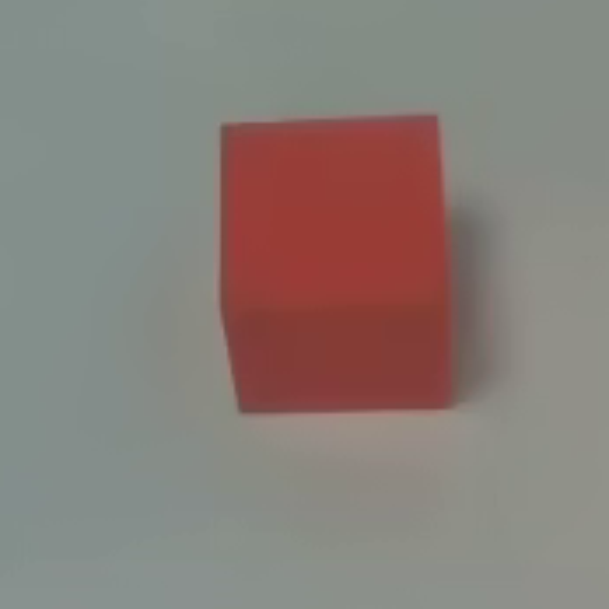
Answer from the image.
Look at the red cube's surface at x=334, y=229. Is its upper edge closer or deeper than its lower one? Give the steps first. Normal (right, down, forward): (-0.04, -0.54, -0.84)
Result: deeper
